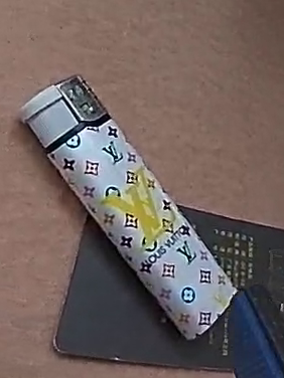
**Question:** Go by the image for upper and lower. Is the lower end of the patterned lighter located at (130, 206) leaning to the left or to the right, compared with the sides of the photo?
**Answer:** right

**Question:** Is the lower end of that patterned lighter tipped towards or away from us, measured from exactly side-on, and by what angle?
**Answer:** away by 7°

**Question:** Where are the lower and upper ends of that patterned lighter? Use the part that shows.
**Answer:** (219, 320) and (42, 91)

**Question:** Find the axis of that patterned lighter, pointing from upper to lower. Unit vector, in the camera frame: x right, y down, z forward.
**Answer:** x=0.61, y=0.79, z=0.11

